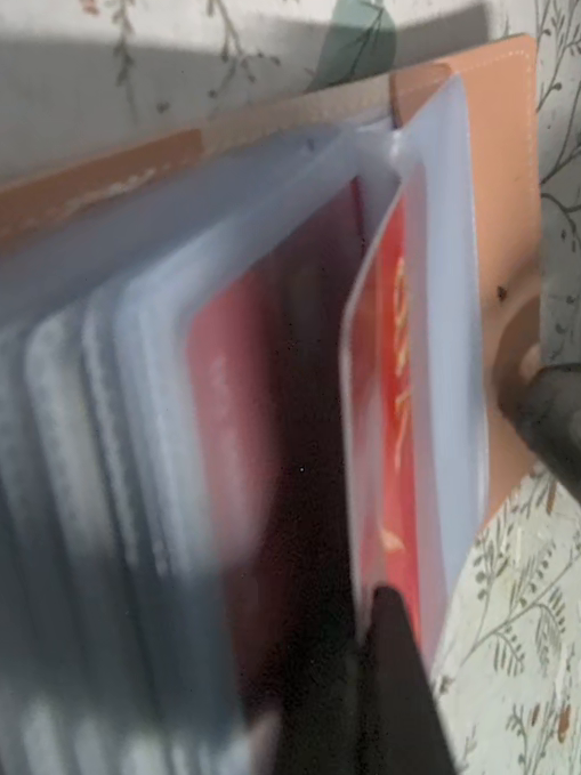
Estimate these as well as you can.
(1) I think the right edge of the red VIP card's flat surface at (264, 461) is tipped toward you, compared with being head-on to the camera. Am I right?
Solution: no
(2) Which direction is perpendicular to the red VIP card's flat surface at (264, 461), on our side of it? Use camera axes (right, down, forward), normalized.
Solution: x=0.88, y=0.04, z=-0.47
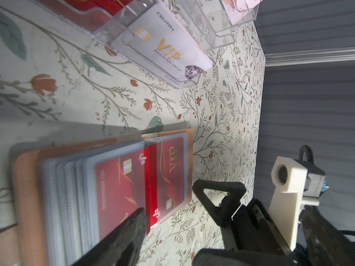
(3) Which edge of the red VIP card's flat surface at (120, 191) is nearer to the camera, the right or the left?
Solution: left
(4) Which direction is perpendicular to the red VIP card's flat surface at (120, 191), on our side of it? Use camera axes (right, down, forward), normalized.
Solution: x=0.85, y=0.08, z=-0.52
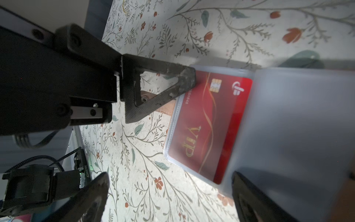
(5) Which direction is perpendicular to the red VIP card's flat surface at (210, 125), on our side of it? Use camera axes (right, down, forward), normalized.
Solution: x=-0.50, y=-0.10, z=-0.86
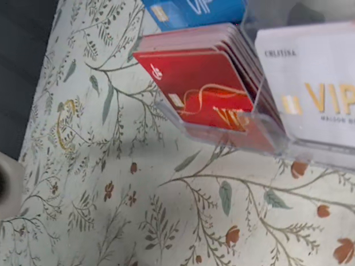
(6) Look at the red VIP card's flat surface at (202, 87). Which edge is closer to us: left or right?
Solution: right
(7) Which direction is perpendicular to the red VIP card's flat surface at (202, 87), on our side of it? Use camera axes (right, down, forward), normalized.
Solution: x=-0.63, y=0.71, z=-0.32
